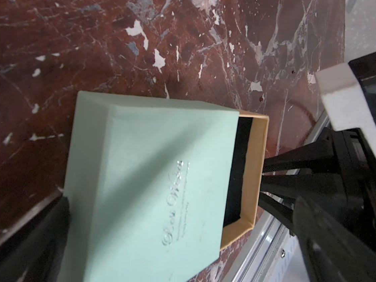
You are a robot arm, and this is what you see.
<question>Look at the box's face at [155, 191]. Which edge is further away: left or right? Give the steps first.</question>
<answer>Normal (right, down, forward): (0.70, 0.25, -0.67)
Result: the right edge</answer>
